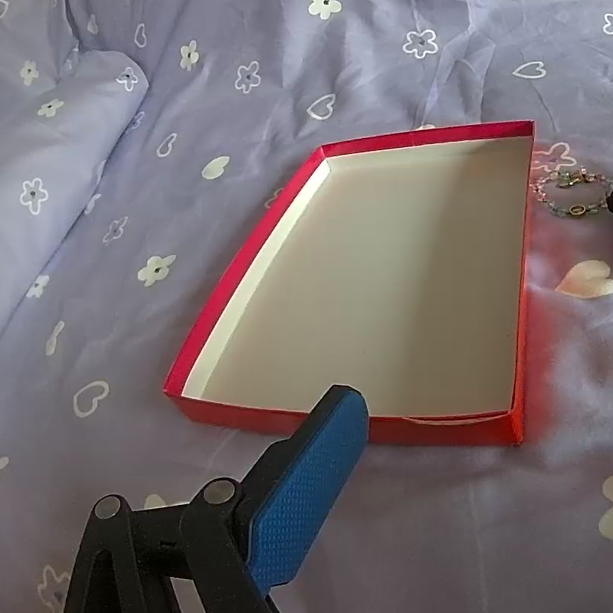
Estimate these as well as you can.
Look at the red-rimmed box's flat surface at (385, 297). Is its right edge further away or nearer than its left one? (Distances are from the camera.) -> Nearer.
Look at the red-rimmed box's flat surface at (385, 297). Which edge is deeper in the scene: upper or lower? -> Upper.
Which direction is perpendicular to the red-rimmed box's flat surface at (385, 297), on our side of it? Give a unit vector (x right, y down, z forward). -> x=-0.41, y=-0.69, z=-0.60
